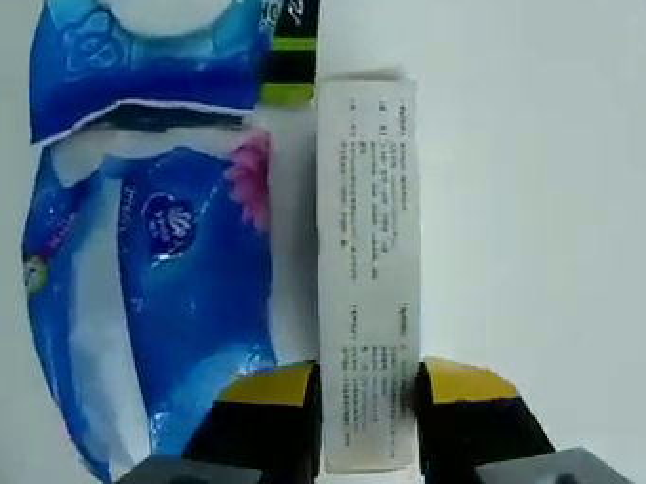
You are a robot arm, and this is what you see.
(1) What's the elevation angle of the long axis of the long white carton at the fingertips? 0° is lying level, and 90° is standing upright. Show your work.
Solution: Ends: upper (370, 73); lower (366, 474)
Axis, lower to upper (right, down, forward): x=0.02, y=-1.00, z=0.01
Up: x=0.05, y=0.07, z=-1.00
Result: 4°.
